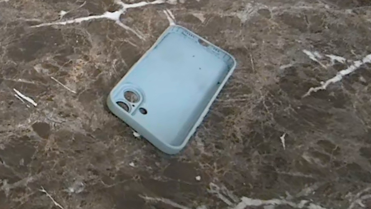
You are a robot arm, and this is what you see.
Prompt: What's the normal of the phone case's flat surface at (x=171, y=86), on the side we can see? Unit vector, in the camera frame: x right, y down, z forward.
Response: x=0.40, y=-0.61, z=-0.68

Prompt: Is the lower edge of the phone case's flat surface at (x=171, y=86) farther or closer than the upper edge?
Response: closer

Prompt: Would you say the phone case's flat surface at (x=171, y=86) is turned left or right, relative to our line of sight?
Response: right

